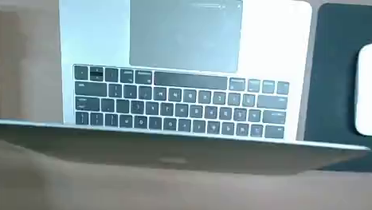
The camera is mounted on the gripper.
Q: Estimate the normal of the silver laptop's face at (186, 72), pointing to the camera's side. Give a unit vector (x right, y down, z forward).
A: [-0.05, -0.06, -1.00]
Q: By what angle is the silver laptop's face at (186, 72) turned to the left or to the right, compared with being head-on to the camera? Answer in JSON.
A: {"direction": "left", "degrees": 3}
